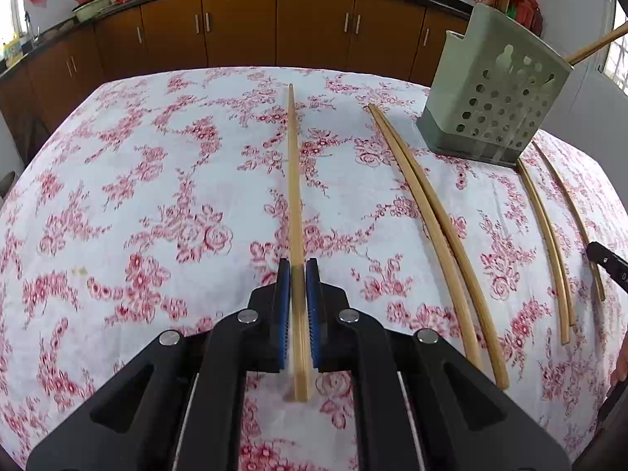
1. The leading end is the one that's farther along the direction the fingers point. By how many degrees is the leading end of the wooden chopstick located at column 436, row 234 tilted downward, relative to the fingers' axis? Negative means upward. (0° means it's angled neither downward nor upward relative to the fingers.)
-37
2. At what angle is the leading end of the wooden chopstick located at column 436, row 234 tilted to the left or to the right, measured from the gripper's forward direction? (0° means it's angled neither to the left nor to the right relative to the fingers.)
To the left by 7°.
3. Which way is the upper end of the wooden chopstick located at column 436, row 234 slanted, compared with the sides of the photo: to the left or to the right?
To the left.
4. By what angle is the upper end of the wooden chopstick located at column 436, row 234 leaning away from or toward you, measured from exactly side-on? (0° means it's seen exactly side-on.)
Away from me by 31°.
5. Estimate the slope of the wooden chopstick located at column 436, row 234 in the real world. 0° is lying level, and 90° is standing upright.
0°.
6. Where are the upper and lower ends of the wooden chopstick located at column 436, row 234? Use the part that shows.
column 370, row 105 and column 476, row 371
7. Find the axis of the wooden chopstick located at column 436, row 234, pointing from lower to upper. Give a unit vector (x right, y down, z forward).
[-0.13, -0.85, 0.50]
